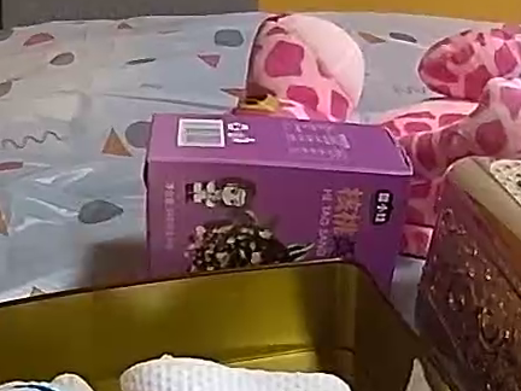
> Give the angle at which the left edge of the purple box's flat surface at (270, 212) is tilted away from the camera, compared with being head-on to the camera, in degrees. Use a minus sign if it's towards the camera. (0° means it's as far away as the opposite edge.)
-5
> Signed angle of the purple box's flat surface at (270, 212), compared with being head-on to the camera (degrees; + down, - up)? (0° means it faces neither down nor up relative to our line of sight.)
25
